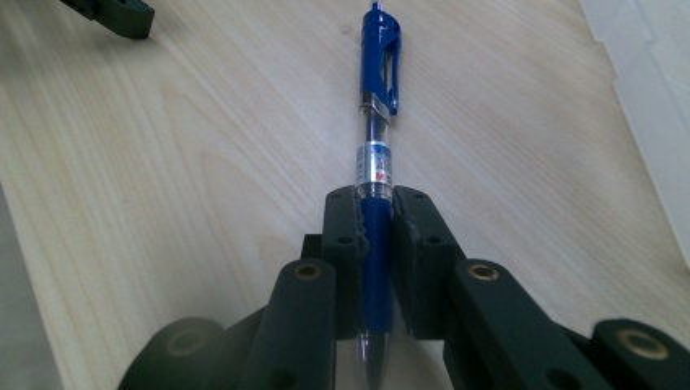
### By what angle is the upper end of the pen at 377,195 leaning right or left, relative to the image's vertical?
0 degrees

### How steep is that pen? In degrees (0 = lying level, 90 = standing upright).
2 degrees

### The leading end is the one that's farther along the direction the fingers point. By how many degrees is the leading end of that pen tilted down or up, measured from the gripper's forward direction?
Up by 49 degrees

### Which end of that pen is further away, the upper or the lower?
Upper

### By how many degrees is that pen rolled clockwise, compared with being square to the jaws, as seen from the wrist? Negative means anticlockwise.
3

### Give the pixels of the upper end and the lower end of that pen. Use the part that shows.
378,2 and 375,389

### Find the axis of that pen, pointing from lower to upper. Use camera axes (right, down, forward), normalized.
x=0.04, y=-0.92, z=0.40

